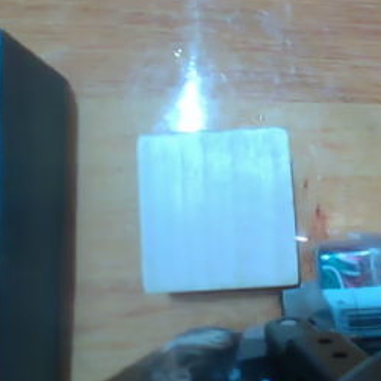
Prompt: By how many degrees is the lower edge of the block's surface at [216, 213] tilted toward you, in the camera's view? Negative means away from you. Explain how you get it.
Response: Normal (right, down, forward): [-0.09, -0.06, -0.99]
Result: 1

